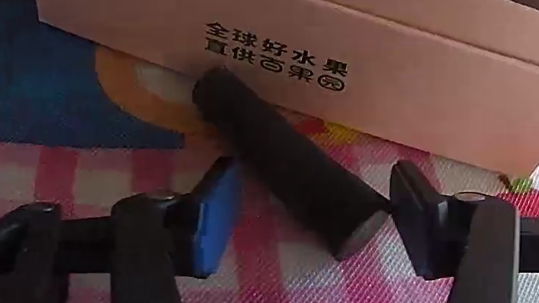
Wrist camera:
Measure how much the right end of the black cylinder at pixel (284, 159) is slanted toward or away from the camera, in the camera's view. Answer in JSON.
{"direction": "toward", "degrees": 32}
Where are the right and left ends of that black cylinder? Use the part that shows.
(369, 240) and (202, 76)
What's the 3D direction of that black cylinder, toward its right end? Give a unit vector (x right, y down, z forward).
[0.60, 0.60, -0.53]
